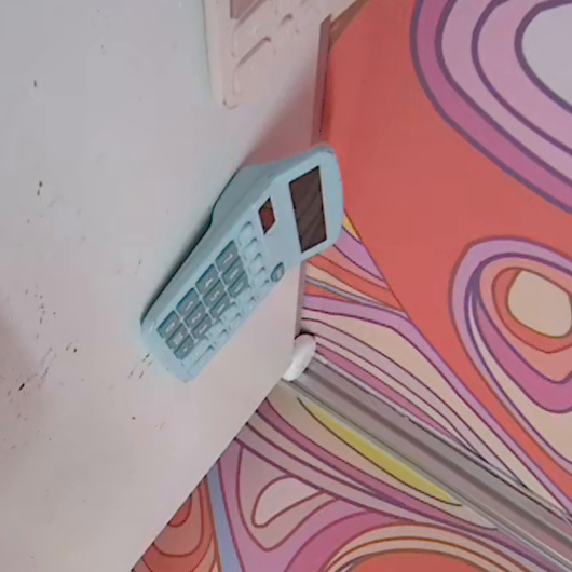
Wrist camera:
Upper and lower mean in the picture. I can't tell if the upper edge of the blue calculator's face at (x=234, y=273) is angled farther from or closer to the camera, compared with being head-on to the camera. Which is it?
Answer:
Closer
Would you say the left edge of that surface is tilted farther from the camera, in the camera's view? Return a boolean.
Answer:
False
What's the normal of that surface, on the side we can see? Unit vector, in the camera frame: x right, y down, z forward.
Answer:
x=0.71, y=0.61, z=-0.36
